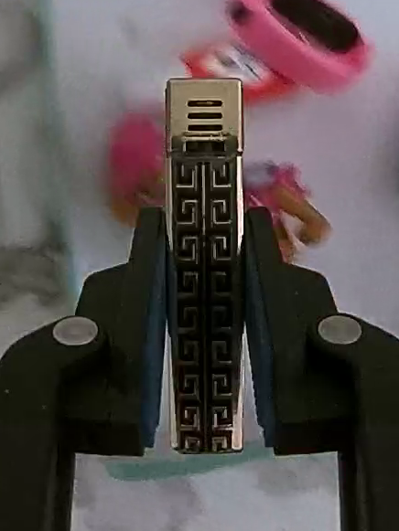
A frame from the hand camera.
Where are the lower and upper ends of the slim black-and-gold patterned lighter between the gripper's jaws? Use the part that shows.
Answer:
column 213, row 452 and column 200, row 79
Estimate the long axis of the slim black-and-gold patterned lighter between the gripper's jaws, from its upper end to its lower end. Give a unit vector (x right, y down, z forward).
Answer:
x=0.04, y=0.98, z=0.17
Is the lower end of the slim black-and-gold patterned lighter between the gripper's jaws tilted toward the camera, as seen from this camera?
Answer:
no
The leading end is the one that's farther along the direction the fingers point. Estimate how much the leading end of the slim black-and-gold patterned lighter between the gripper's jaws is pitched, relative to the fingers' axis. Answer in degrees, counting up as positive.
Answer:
66
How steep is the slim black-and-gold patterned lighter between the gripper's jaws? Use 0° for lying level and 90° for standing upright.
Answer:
9 degrees
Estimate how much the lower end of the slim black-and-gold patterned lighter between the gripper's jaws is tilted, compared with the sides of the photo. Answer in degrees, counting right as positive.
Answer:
2
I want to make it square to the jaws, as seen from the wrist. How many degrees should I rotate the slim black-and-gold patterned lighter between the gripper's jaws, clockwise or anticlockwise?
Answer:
turn it clockwise by 3 degrees
